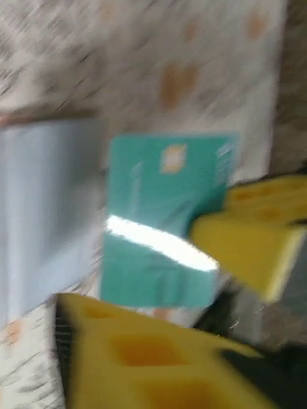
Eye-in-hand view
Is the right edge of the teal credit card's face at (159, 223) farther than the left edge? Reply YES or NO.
YES
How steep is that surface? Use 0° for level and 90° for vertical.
45°.
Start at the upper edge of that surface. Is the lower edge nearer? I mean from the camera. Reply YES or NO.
NO
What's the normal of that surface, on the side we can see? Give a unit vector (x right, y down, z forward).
(0.34, 0.33, -0.88)
